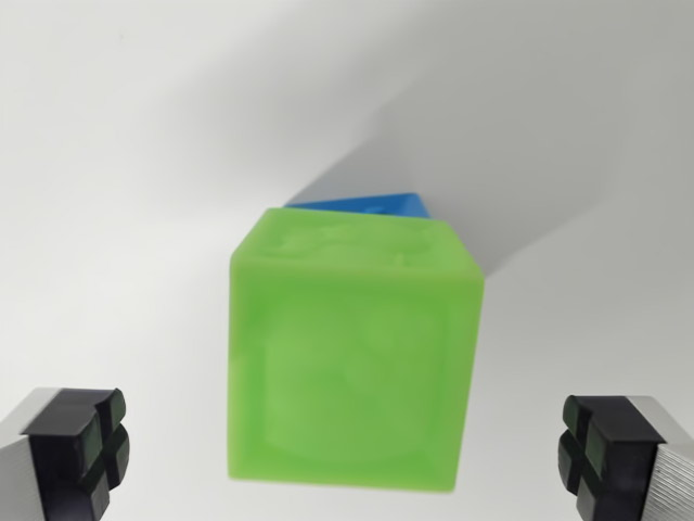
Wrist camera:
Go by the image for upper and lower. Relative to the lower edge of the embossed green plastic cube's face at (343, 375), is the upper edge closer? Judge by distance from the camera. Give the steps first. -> Normal (right, down, forward): [-0.02, 0.29, -0.96]
Result: yes
